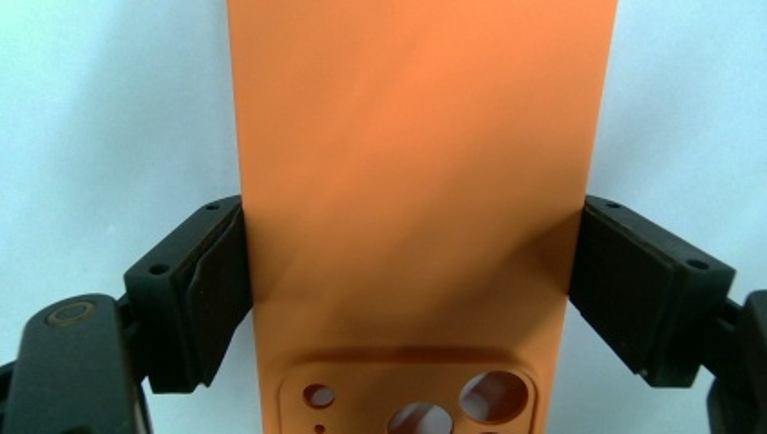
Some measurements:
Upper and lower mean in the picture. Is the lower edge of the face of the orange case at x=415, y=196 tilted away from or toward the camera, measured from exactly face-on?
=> Away
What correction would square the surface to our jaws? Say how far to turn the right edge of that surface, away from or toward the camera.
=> Turn it 1 degree toward the camera
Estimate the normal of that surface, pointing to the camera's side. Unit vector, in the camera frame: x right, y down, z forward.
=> (0.01, 0.27, -0.96)
